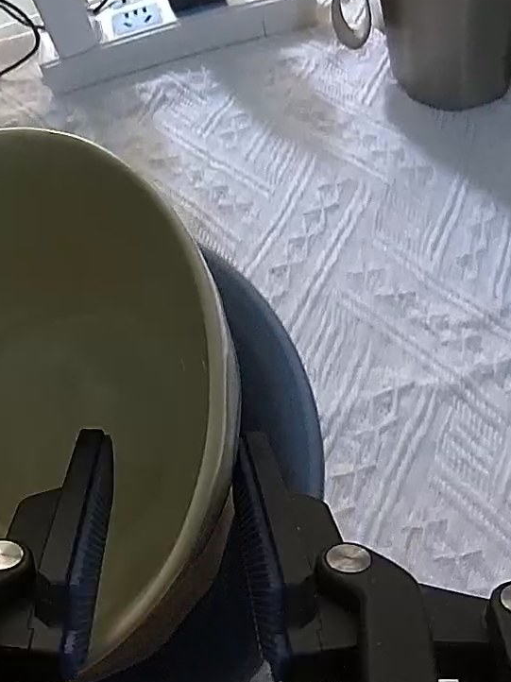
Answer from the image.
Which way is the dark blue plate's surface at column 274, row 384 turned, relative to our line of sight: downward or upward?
Upward

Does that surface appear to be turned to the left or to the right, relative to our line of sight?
To the left

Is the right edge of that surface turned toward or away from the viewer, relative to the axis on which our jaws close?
Toward the viewer

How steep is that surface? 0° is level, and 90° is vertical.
12°

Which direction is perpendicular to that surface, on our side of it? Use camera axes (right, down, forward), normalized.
x=-0.30, y=-0.37, z=-0.88

